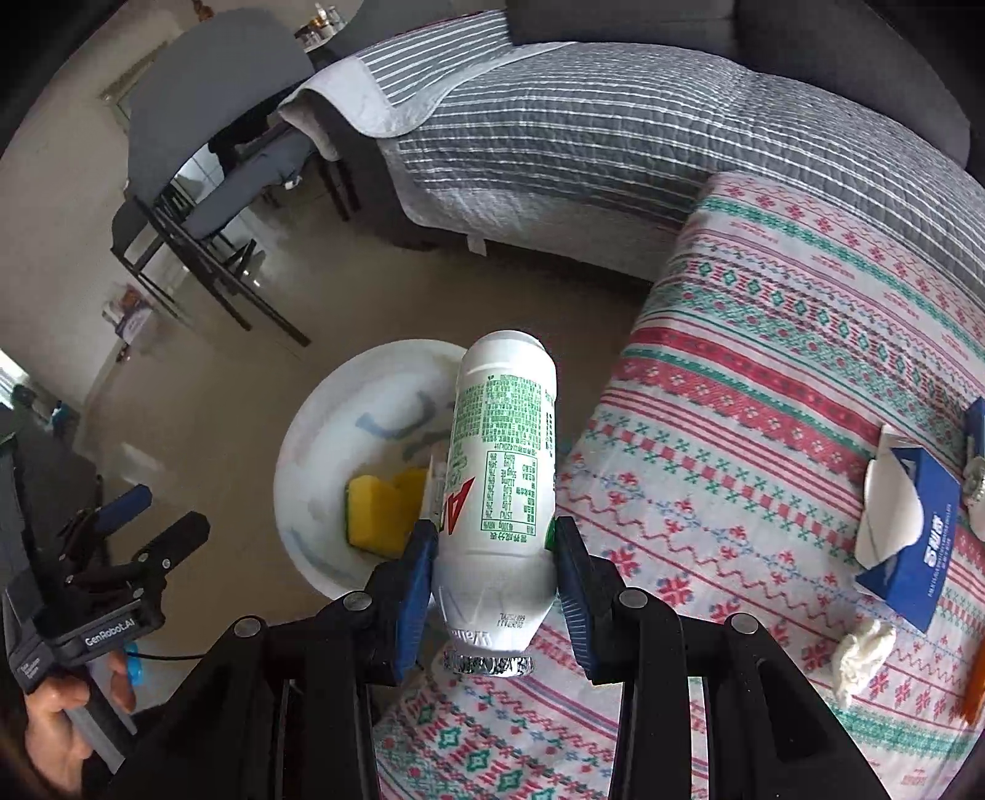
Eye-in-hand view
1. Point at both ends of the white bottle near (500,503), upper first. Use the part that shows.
(507,330) and (492,675)
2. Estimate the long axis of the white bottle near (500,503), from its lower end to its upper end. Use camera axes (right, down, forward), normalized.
[0.05, -0.90, 0.44]
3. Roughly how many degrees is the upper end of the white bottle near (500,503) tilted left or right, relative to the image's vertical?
Right by 2°
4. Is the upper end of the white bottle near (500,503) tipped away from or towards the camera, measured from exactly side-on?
Away
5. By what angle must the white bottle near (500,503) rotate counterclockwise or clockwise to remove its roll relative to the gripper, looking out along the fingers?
Turn it counterclockwise by 3°
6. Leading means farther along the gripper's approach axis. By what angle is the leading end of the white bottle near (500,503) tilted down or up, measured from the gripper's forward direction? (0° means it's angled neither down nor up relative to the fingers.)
Up by 54°
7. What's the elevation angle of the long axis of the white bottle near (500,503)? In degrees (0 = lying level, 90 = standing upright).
4°
